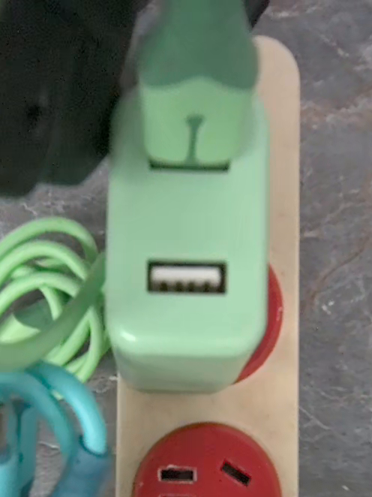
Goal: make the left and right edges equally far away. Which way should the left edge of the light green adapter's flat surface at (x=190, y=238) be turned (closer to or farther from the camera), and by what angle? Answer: turn it 3 deg farther from the camera
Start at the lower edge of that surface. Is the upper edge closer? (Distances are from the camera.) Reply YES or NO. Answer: NO
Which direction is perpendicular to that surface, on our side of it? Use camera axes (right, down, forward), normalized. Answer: x=0.05, y=-0.34, z=-0.94
